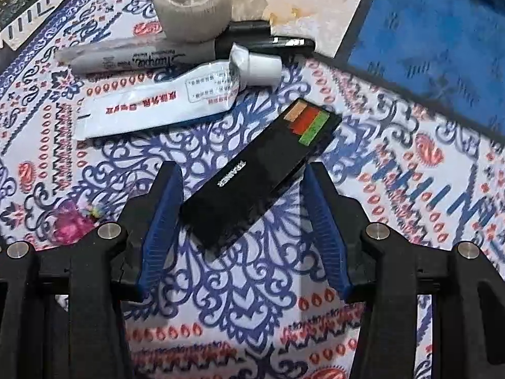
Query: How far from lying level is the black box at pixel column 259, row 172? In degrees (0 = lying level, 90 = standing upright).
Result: 2°
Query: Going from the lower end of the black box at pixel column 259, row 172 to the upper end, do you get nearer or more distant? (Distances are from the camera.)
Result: More distant
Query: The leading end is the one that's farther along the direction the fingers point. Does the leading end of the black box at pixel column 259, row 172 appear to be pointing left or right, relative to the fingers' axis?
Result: Right
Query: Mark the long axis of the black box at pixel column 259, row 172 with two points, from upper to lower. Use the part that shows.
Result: column 325, row 102 and column 191, row 239
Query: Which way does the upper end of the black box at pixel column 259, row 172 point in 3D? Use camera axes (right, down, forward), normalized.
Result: (0.69, -0.71, 0.12)
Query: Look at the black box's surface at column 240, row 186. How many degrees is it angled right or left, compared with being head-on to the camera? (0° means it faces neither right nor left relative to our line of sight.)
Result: 7° left
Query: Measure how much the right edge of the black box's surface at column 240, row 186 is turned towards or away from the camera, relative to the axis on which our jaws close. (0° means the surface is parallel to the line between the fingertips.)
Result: 7° towards the camera
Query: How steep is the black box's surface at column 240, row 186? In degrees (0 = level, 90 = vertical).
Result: 3°
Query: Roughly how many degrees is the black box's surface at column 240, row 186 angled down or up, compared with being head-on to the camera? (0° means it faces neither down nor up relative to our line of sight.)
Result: 15° up
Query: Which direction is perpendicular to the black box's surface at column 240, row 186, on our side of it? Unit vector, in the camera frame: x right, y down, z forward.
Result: (-0.08, -0.25, -0.96)
